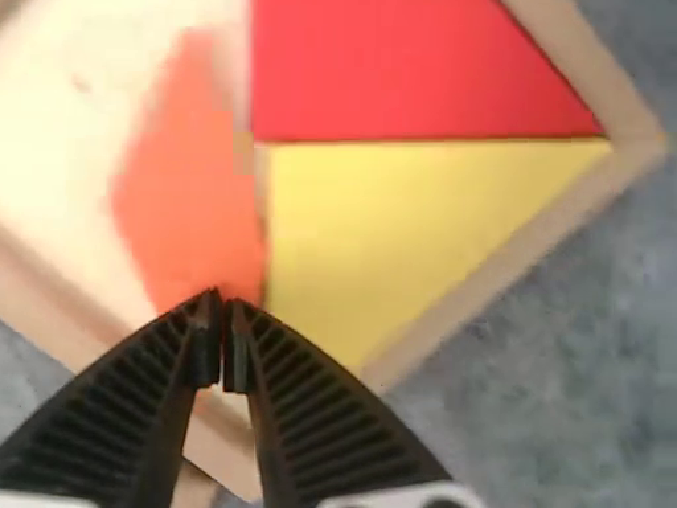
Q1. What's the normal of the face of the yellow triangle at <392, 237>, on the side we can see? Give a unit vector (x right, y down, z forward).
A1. x=0.19, y=0.38, z=-0.91

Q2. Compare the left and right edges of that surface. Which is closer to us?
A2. The left edge

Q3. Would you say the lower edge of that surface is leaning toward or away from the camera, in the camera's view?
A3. Away from the camera

